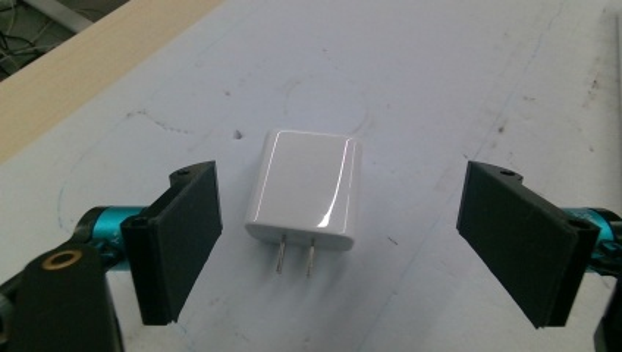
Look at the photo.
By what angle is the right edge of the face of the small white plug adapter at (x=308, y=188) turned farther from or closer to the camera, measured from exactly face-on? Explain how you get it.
Normal (right, down, forward): (-0.03, -0.43, -0.90)
Result: 2° closer
